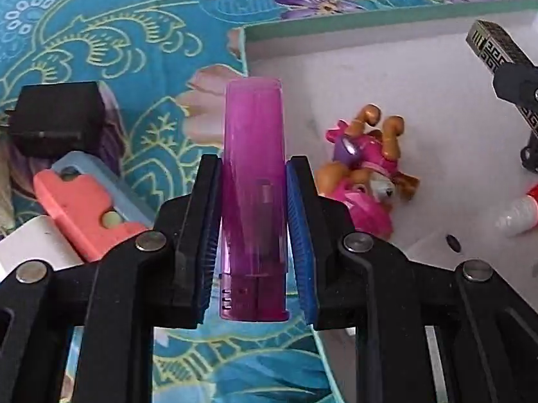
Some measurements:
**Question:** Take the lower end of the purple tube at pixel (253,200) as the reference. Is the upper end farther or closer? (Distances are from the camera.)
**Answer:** Farther

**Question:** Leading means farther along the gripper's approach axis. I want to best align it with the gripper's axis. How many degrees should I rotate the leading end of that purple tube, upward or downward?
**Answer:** Turn it downward by 41°

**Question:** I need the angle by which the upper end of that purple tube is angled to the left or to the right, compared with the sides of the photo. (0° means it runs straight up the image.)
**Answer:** To the right by 2°

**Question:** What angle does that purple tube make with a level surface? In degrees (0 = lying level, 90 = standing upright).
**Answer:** 9°

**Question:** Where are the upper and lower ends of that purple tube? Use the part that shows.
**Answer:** (257,78) and (248,321)

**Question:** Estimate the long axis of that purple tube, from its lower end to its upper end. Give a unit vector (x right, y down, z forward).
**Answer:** [0.02, -0.97, 0.24]

